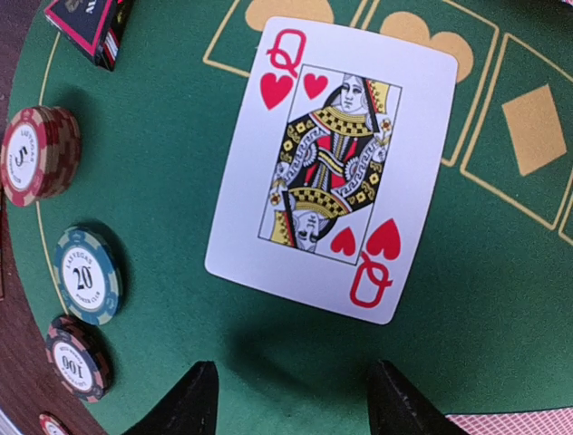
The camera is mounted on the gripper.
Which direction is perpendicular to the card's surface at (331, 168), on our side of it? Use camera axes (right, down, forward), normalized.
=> [-0.18, 0.10, -0.98]
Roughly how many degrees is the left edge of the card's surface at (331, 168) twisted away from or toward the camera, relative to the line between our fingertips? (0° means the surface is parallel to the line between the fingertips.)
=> 10° away from the camera
